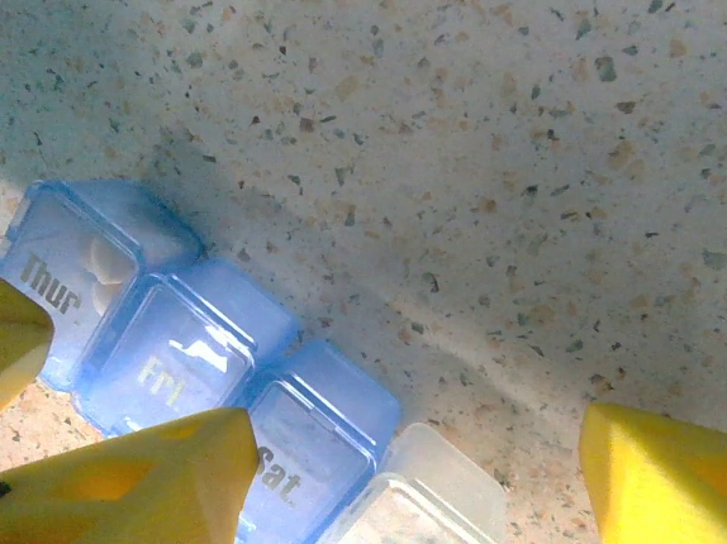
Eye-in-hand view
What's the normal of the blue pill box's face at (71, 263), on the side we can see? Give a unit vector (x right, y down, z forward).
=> [-0.26, 0.20, -0.94]
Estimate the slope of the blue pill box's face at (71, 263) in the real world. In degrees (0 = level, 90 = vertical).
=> 3 degrees.
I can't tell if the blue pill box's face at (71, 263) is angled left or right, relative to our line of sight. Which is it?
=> Left.
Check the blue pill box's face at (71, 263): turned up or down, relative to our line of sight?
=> Down.
